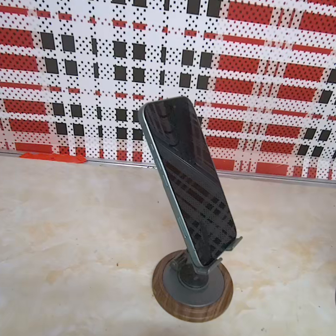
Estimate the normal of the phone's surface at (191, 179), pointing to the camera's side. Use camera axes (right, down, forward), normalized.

x=0.67, y=-0.25, z=-0.70

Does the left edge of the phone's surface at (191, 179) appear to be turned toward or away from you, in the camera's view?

toward me

